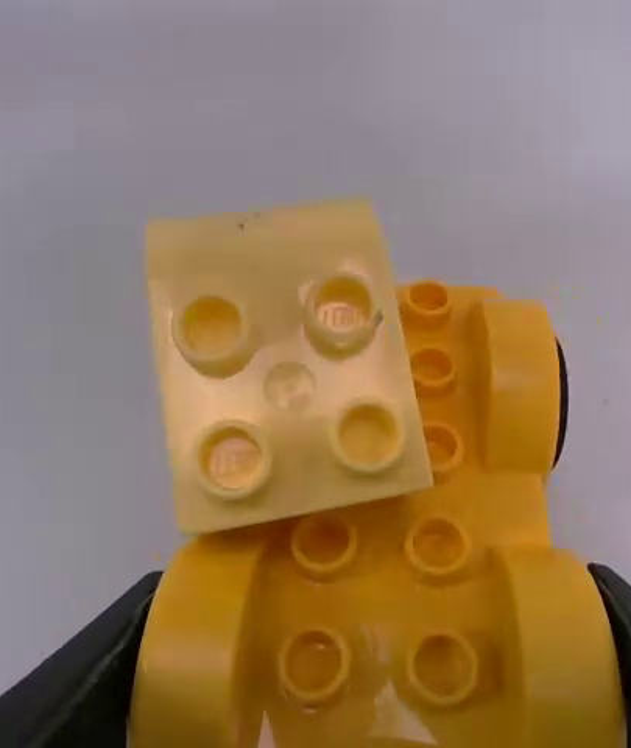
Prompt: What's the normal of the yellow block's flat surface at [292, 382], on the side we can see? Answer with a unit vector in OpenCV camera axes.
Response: (-0.03, -0.27, -0.96)

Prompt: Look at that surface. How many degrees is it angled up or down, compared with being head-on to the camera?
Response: 15° up.

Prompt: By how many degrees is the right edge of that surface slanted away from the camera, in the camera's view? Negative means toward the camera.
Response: -4

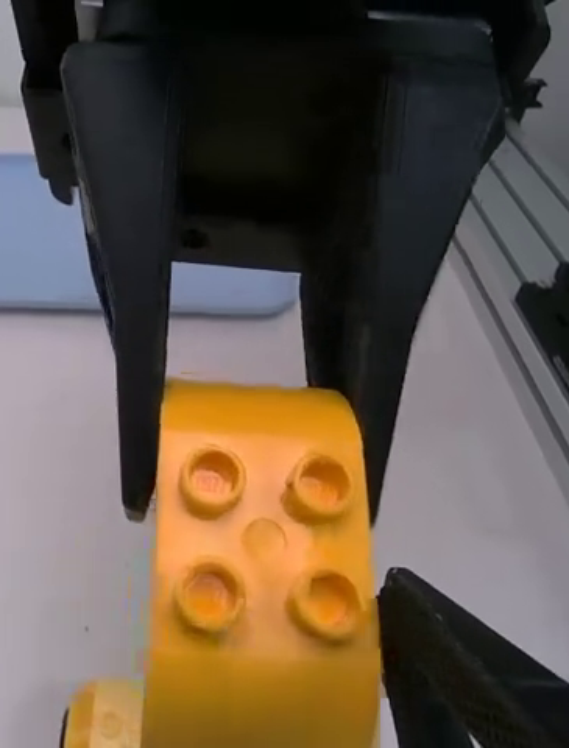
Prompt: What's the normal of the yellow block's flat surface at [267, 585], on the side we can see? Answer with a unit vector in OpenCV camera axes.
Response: (0.22, -0.38, -0.90)

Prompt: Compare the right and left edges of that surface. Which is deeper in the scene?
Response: Right.

